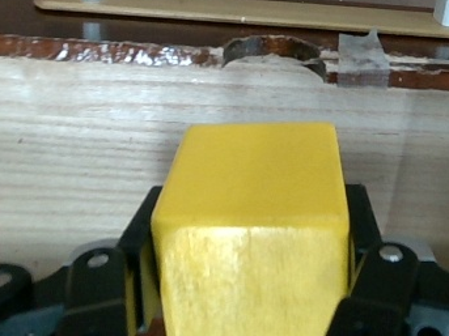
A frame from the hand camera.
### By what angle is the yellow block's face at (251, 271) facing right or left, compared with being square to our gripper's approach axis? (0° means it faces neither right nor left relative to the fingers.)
0°

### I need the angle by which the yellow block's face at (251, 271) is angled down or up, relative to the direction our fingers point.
down by 7°

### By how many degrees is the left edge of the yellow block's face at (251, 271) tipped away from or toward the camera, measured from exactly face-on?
away from the camera by 4°

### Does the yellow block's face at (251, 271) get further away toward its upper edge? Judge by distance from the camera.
no

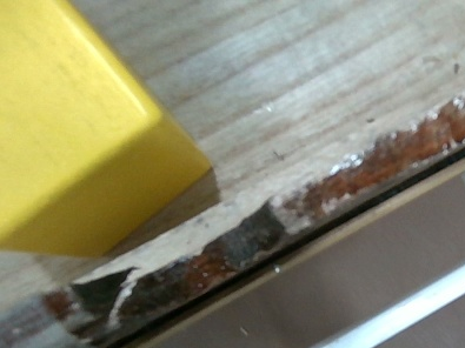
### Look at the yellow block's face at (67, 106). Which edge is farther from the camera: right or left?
the left edge

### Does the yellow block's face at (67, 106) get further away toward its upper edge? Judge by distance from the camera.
yes

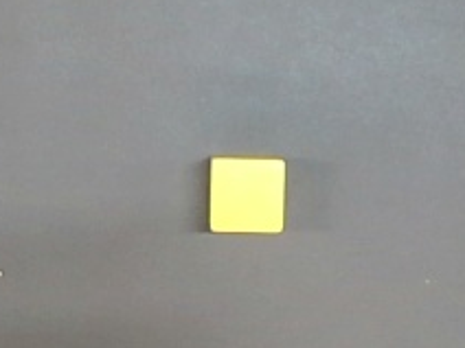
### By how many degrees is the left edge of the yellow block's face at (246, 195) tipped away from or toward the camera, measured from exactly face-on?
toward the camera by 2°

